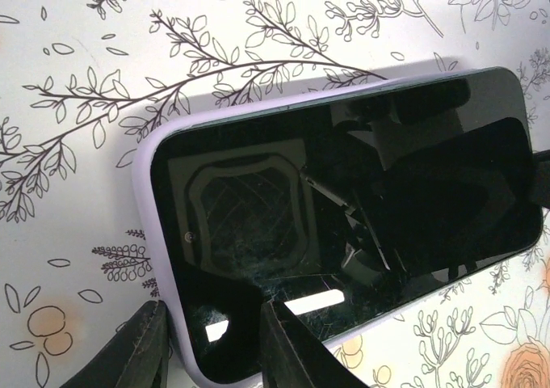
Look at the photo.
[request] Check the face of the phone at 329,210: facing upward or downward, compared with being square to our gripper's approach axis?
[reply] Up.
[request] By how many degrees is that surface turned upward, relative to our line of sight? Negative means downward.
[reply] -3
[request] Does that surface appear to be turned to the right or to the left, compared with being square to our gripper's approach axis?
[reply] Right.
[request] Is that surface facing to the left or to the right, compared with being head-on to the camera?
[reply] Right.
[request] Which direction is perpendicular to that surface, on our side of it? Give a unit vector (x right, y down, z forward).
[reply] [0.51, 0.00, -0.86]
